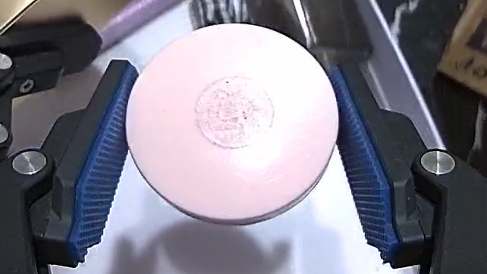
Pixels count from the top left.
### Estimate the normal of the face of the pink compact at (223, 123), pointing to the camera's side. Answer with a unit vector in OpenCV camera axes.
(-0.02, -0.26, -0.97)

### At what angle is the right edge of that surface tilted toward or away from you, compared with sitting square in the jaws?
Toward by 2 degrees.

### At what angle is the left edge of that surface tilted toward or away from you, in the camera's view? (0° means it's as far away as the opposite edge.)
Away by 3 degrees.

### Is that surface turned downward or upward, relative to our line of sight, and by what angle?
Up by 17 degrees.

